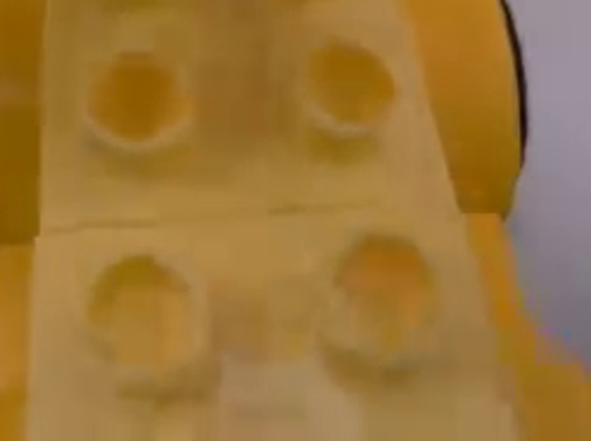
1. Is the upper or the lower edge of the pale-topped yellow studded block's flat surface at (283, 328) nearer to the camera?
Lower
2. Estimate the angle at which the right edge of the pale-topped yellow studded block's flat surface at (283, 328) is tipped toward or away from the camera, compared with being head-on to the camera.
Away by 4°
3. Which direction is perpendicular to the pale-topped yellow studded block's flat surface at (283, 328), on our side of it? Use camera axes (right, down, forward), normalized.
x=0.09, y=-0.29, z=-0.95
